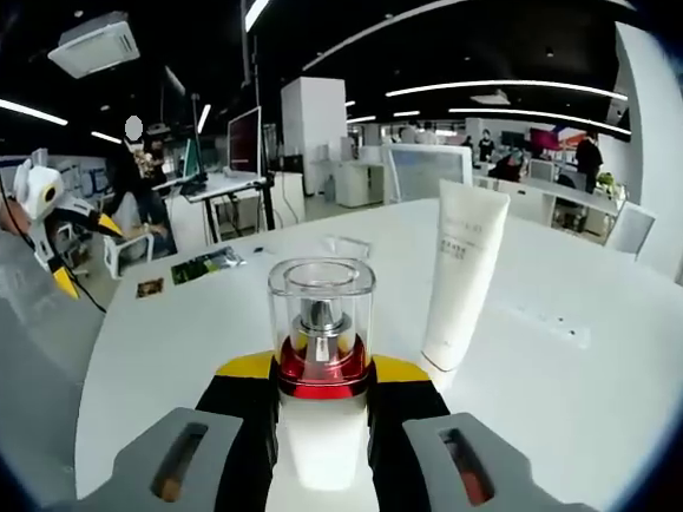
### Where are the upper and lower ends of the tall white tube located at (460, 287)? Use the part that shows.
(474, 183) and (429, 387)

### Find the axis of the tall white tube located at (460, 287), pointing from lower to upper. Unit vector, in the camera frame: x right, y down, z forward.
[0.00, -0.93, -0.36]

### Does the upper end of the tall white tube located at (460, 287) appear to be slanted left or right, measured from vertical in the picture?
right

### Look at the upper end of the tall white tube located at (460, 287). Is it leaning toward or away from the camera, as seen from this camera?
toward

